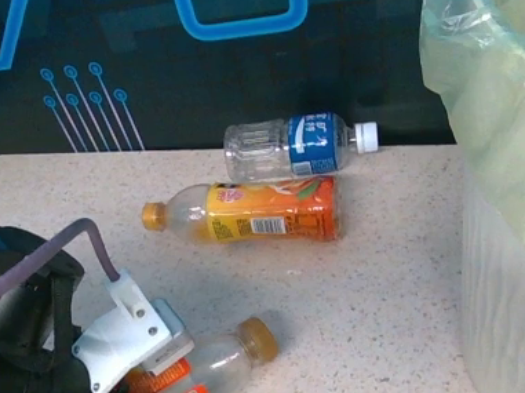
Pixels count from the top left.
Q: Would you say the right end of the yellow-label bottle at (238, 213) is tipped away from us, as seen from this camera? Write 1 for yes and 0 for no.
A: 0
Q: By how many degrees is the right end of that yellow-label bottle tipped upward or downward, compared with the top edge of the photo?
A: 3 deg upward
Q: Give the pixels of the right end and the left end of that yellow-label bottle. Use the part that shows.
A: (338, 208) and (142, 218)
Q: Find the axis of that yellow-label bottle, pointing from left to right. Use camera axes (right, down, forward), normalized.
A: x=0.96, y=-0.05, z=-0.29
